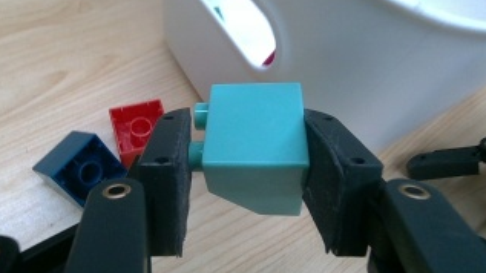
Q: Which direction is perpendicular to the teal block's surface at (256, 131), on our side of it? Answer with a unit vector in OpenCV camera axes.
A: [0.00, -0.53, -0.85]
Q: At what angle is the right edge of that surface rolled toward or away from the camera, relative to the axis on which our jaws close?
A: Toward the camera by 4 deg
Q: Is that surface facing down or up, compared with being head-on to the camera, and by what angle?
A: Up by 33 deg
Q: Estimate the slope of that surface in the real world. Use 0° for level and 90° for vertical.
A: 14 deg
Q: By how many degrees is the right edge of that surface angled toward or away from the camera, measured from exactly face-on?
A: Away from the camera by 2 deg
